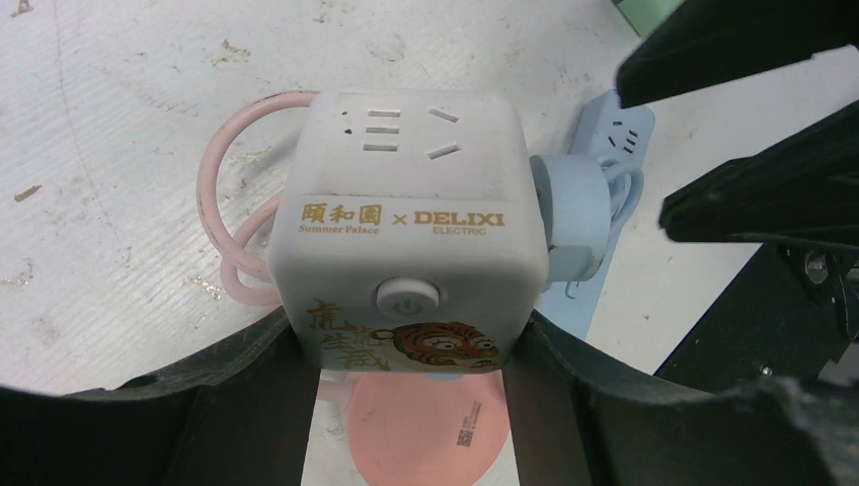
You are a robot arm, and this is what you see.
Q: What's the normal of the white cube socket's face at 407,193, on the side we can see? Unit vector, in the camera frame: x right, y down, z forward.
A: x=0.04, y=-0.58, z=-0.81
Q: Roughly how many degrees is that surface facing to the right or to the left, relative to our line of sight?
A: 0 degrees
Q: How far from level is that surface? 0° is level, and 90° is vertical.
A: 37 degrees
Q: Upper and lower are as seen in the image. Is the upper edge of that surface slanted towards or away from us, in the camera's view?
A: Away
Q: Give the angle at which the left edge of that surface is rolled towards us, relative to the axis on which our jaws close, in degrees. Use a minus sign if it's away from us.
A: 2
